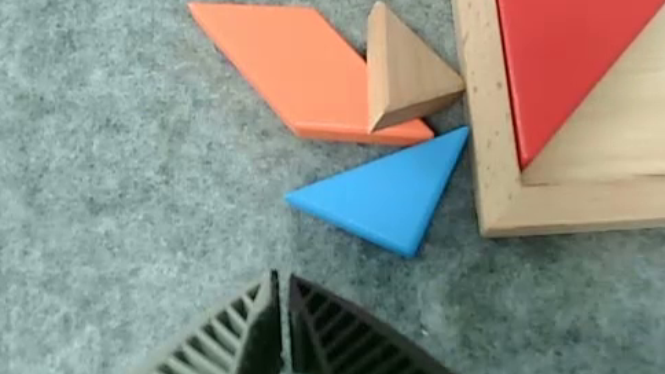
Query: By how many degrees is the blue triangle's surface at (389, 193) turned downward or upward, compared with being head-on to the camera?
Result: Upward by 16°
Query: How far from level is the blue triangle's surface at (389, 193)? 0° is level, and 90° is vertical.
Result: 3°
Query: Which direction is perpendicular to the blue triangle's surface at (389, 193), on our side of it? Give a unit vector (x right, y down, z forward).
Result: (-0.07, -0.29, -0.95)
